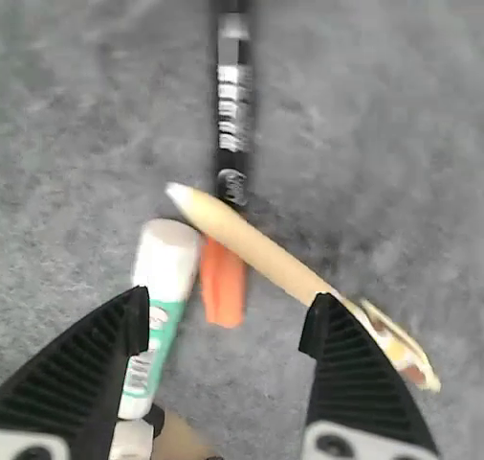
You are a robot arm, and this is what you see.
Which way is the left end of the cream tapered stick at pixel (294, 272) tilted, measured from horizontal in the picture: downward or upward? Up.
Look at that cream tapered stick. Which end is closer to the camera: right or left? Left.
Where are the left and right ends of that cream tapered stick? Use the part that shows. (166, 187) and (450, 375)
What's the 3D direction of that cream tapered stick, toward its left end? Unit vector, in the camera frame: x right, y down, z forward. [-0.76, -0.51, -0.40]
